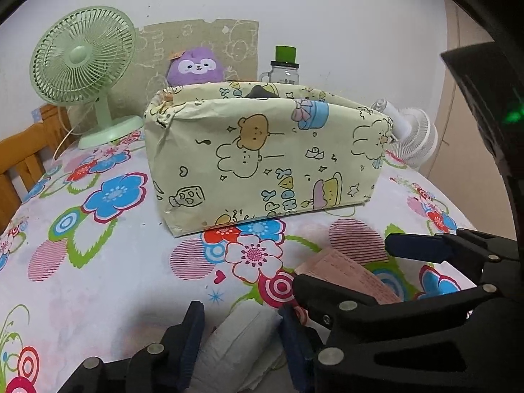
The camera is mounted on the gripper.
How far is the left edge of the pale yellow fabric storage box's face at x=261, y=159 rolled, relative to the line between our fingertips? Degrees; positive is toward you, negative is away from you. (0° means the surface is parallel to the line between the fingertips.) 17
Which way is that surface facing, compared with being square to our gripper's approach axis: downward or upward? Down
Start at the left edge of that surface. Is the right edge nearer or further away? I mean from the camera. Further away
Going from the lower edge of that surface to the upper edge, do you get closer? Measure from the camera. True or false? True
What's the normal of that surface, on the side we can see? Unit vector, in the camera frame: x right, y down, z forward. x=0.36, y=0.57, z=-0.74
